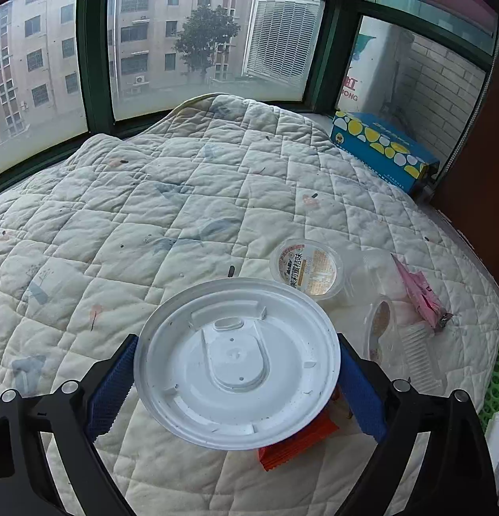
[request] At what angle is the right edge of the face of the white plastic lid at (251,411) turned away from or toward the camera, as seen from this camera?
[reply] 0°
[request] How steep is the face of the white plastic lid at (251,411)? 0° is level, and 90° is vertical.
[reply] 11°
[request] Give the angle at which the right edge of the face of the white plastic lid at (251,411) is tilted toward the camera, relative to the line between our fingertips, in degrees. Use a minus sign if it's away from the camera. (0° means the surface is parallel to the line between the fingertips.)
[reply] 5
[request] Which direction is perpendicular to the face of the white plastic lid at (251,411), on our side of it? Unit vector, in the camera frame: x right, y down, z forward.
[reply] [-0.02, -0.68, -0.74]
